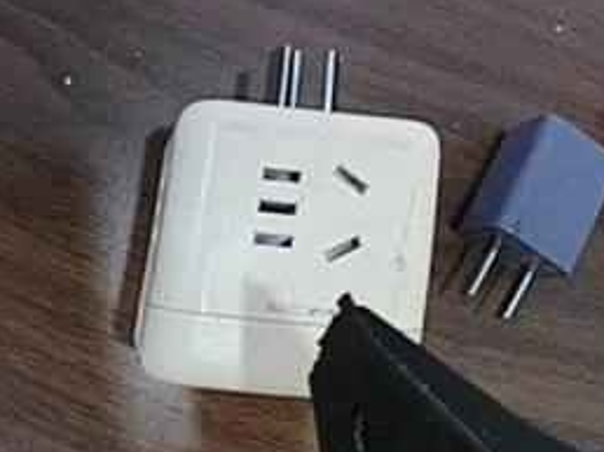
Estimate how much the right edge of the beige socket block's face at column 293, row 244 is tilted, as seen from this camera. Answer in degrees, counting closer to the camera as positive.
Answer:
-11
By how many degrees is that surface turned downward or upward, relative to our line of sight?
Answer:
up by 2°
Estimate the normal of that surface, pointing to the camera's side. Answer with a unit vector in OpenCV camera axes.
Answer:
(0.20, -0.06, -0.98)
